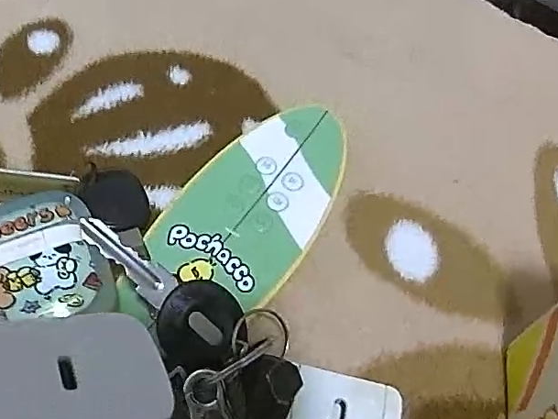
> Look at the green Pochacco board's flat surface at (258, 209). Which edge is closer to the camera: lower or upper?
lower
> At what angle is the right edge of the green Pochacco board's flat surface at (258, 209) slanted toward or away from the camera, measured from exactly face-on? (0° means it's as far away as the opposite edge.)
3° away
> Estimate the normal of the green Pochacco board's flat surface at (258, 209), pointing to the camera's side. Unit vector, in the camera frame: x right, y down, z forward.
x=0.08, y=-0.55, z=-0.83
